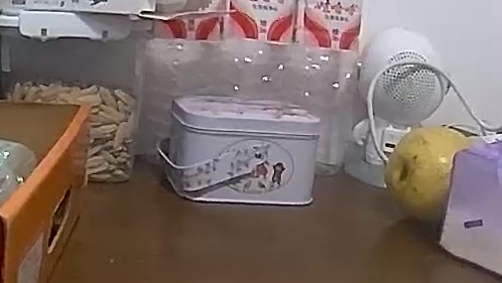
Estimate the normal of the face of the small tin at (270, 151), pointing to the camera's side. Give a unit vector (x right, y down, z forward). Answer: [0.30, 0.18, -0.94]
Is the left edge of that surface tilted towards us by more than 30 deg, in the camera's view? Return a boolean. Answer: False
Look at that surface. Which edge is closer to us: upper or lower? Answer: Upper
